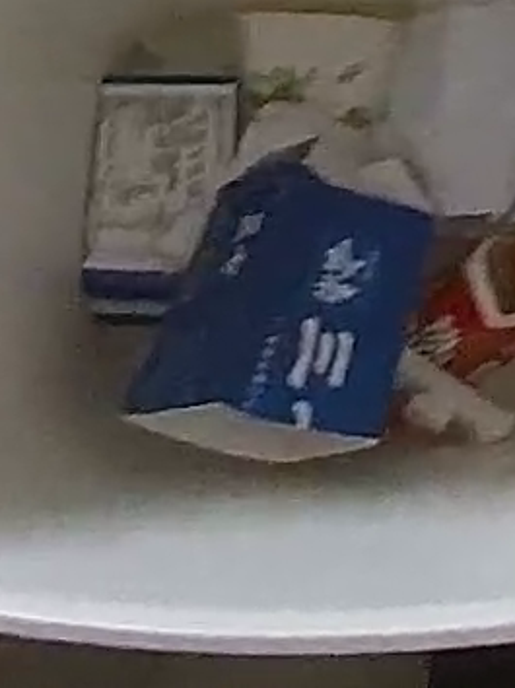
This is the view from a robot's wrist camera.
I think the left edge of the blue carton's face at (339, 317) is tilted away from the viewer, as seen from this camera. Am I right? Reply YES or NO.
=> NO
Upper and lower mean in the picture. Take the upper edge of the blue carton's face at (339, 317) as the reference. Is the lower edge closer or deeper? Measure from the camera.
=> Closer.
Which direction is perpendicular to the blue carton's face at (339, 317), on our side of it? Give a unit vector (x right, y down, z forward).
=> (0.19, -0.40, -0.89)
